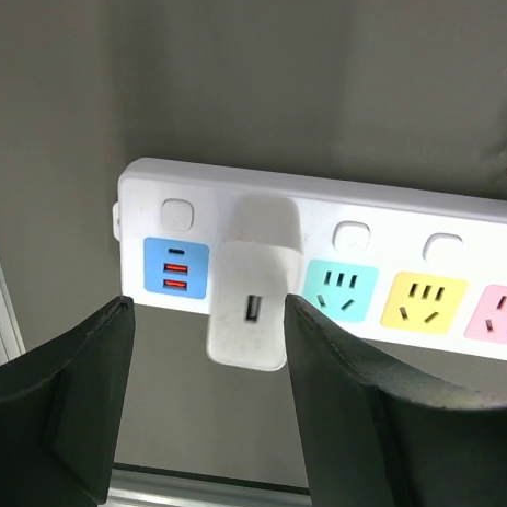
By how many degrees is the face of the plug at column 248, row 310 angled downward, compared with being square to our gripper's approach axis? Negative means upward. -21
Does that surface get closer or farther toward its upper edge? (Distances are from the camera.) Closer.
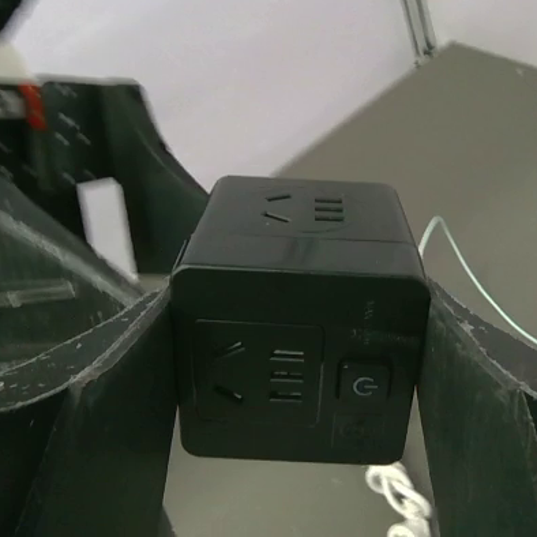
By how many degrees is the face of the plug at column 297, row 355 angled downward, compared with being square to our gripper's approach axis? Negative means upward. -29
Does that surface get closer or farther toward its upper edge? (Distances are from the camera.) Closer.
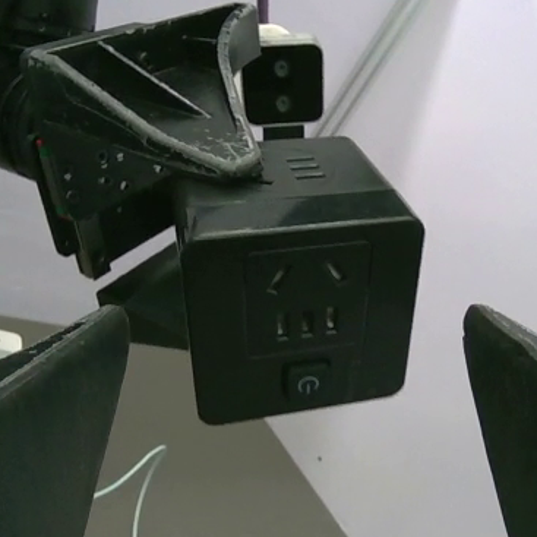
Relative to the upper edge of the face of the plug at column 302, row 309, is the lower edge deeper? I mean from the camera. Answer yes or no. Yes.
